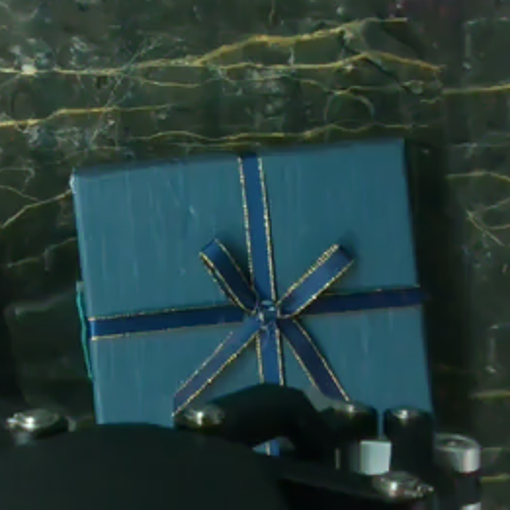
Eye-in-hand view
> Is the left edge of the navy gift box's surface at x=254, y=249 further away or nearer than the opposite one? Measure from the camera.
Nearer
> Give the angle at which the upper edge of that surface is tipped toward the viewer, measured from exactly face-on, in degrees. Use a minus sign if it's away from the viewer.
6
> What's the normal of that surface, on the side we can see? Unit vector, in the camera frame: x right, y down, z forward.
[0.15, 0.11, -0.98]
